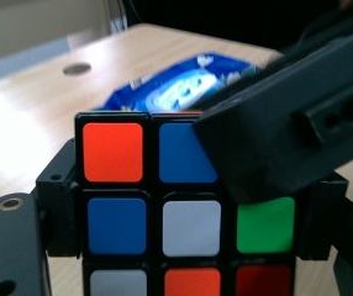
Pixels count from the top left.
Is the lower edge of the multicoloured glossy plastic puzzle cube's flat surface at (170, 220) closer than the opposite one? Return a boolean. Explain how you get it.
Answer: Normal (right, down, forward): (0.05, 0.07, -1.00)
Result: False
